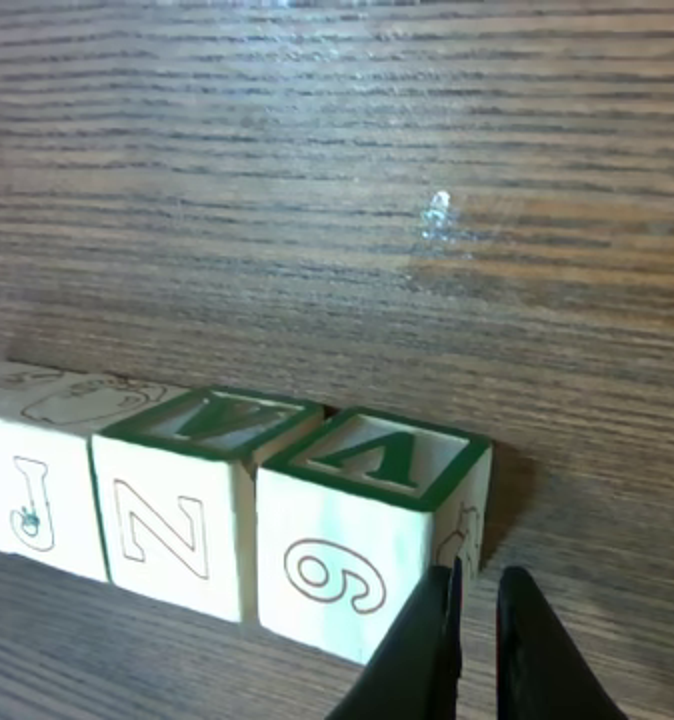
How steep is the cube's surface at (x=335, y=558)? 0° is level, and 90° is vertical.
2 deg.
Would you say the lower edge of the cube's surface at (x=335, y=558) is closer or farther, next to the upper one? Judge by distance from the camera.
Farther.
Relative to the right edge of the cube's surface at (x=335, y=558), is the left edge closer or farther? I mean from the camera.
Farther.
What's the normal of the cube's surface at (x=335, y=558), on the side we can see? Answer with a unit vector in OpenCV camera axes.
x=-0.50, y=0.23, z=-0.84
